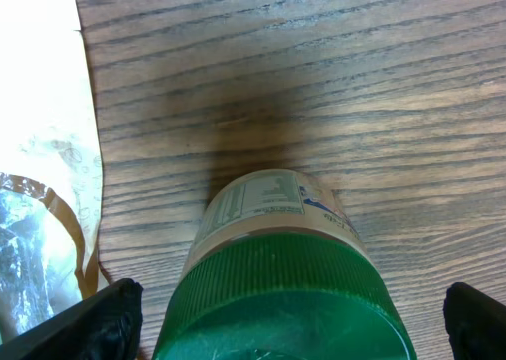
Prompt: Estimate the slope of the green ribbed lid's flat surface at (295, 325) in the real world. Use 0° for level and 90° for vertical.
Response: 11 deg

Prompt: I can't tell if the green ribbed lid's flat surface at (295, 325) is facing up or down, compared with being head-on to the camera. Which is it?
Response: Down

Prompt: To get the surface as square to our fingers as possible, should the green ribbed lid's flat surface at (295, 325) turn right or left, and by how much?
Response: Turn it 7 deg left

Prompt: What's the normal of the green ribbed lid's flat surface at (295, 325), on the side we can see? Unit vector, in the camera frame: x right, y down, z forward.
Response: (-0.03, 0.13, -0.99)

